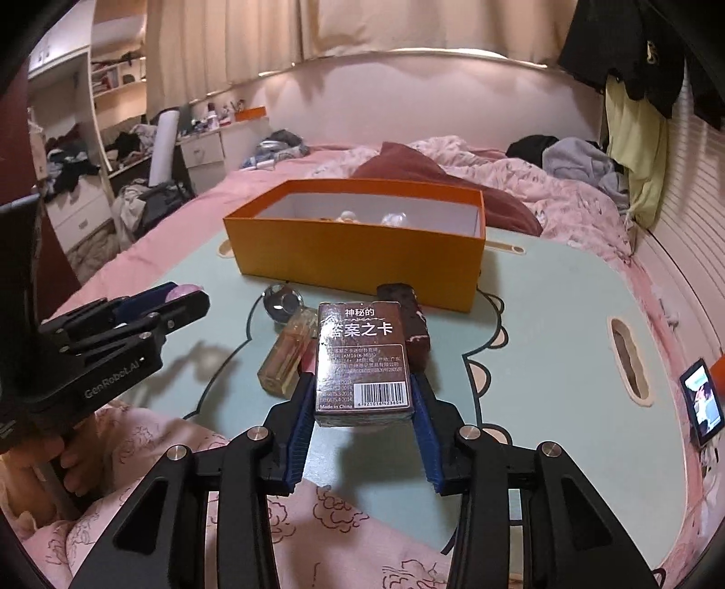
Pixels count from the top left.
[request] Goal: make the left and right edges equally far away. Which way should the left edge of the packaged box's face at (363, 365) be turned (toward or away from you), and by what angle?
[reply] turn it 4° toward me
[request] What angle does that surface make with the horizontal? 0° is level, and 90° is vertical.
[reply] 9°
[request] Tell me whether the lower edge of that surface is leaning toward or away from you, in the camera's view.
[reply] toward
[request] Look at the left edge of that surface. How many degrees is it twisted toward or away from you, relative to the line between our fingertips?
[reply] 4° away
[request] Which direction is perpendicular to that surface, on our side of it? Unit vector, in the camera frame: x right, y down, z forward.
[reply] x=-0.07, y=-0.68, z=-0.73
